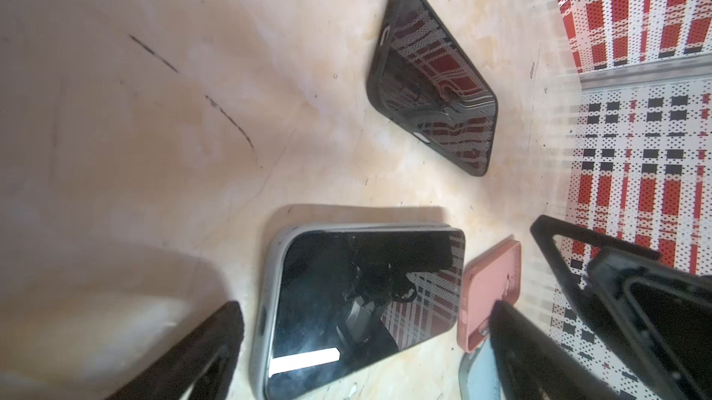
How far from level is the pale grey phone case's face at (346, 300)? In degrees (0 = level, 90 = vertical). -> 6°
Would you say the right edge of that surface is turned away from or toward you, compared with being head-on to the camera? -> away
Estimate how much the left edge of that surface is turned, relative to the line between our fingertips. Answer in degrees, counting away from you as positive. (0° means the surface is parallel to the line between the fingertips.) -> -37
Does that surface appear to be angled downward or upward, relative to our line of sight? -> down
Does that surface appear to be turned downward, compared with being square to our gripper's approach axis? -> no
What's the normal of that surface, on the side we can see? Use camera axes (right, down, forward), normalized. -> [0.58, 0.13, -0.81]
